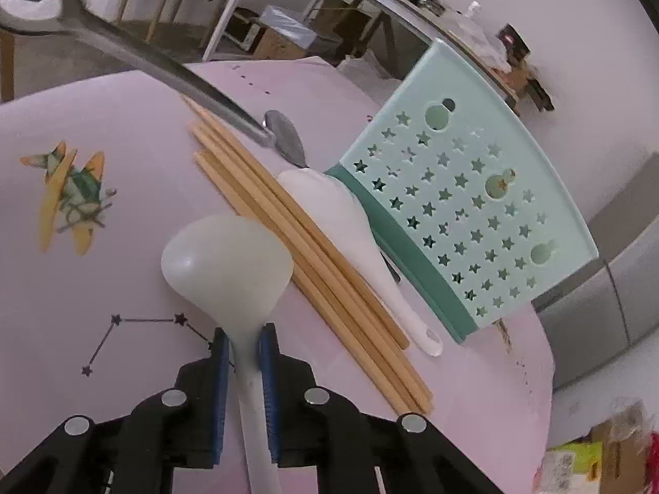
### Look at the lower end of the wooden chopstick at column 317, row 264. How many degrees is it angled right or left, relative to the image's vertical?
39 deg right

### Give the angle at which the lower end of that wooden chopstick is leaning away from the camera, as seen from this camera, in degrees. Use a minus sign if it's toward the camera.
-2

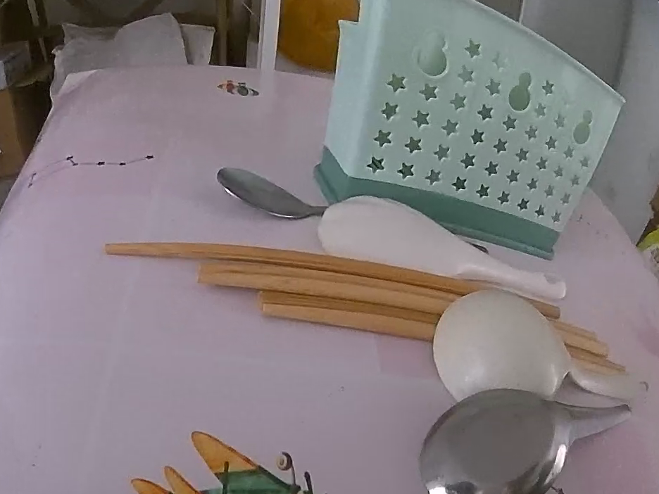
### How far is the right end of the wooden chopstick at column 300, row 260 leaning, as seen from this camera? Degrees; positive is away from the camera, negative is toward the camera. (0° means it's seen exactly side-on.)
10

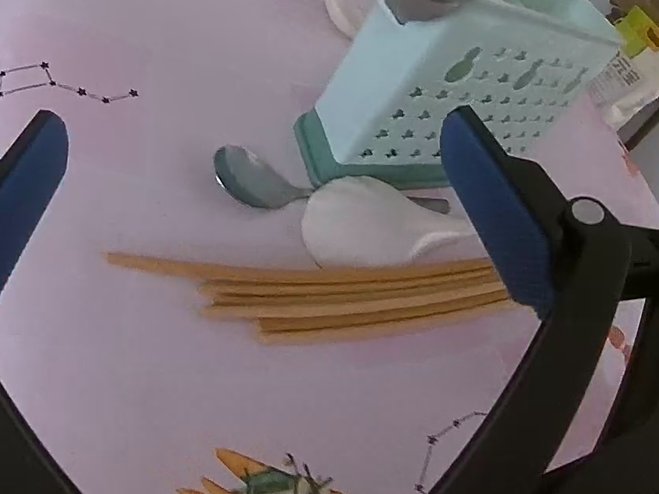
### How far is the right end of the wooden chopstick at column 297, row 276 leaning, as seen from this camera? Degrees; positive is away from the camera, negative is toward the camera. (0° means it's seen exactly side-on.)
29

